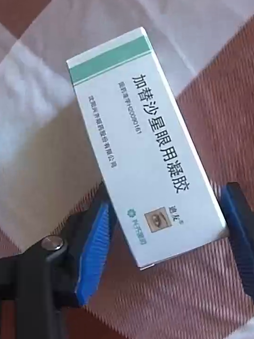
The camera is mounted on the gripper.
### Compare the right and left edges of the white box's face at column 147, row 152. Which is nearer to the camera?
the right edge

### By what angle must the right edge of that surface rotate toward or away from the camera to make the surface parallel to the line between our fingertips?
turn it 6 degrees away from the camera

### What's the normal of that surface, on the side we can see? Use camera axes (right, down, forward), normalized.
[-0.24, -0.04, -0.97]

